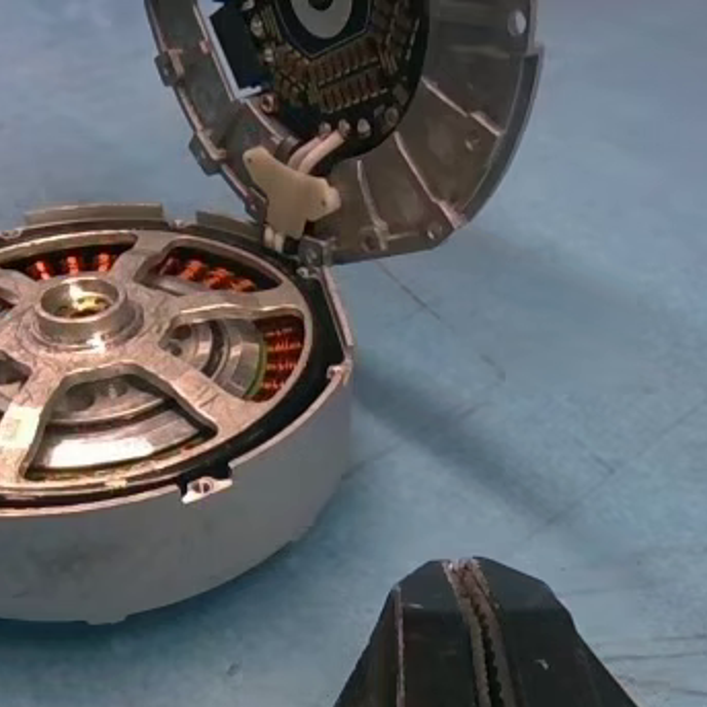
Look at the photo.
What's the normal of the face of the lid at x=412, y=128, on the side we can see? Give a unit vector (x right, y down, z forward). (-0.77, 0.26, -0.59)
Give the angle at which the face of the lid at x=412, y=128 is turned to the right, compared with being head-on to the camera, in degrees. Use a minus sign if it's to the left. -47
